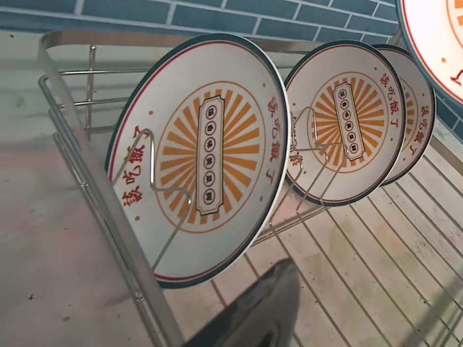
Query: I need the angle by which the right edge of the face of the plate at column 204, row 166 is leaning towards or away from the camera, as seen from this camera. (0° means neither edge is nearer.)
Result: towards by 50°
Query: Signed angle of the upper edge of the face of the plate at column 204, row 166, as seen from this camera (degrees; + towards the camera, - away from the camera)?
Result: -6
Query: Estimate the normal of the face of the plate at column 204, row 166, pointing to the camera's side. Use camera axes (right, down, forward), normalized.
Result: [-0.73, -0.04, -0.68]
